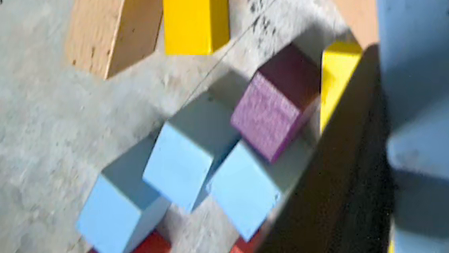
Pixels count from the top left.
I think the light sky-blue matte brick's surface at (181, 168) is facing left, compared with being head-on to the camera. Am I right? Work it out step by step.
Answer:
Normal (right, down, forward): [-0.54, 0.42, -0.73]
Result: yep
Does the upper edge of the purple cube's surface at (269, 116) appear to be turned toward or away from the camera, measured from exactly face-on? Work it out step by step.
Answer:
Normal (right, down, forward): [-0.54, 0.43, -0.72]
Result: toward the camera
